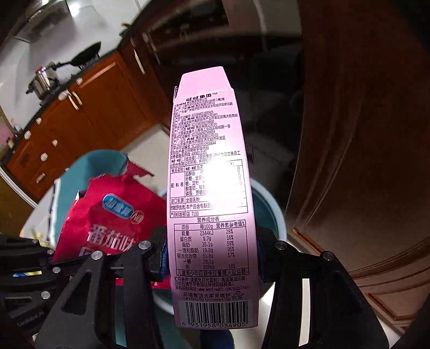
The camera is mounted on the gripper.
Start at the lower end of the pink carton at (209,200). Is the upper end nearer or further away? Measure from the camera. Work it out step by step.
Ends: upper (203,67); lower (216,331)
Axis, lower to upper (right, down, forward): [-0.06, -0.94, 0.33]
Result: further away
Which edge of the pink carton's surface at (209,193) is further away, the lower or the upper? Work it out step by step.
Normal (right, down, forward): [-0.17, -0.31, -0.93]
Result: the upper edge
